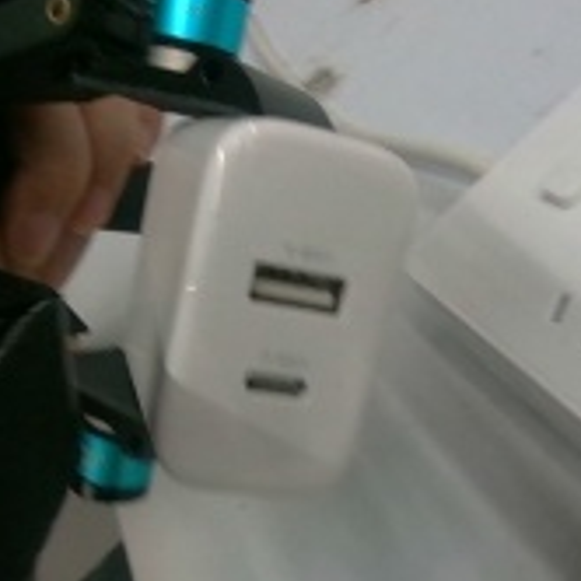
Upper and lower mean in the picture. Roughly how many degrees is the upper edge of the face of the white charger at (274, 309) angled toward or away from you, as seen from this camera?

toward me by 10 degrees

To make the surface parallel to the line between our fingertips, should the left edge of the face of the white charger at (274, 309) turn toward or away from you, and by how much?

turn it away from me by 3 degrees

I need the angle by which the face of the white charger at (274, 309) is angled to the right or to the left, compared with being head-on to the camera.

to the right by 3 degrees

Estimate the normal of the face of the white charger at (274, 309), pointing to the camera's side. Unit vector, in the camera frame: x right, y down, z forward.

(0.07, 0.14, -0.99)

